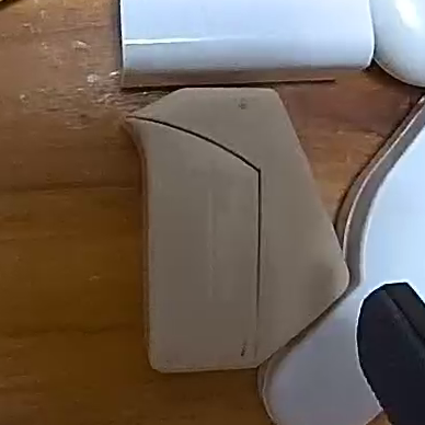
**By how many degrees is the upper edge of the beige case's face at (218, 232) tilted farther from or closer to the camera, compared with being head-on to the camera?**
5 degrees closer

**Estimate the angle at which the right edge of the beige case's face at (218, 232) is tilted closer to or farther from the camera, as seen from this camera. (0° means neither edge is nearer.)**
13 degrees farther

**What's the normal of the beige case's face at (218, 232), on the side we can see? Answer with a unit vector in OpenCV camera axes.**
[0.21, 0.06, -0.98]

